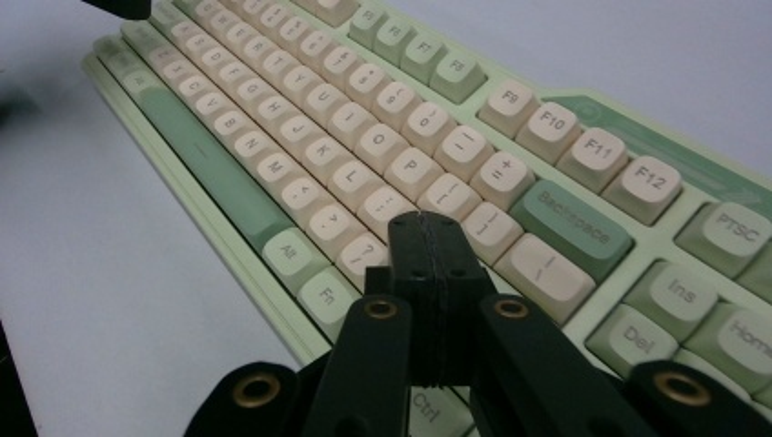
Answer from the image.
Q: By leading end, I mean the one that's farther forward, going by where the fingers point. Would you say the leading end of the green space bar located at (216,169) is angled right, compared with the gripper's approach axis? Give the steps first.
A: Ends: upper (146,90); lower (276,237)
Axis, lower to upper (right, down, forward): (-0.67, -0.59, 0.44)
Fingers: (-0.01, -0.29, 0.96)
Result: no
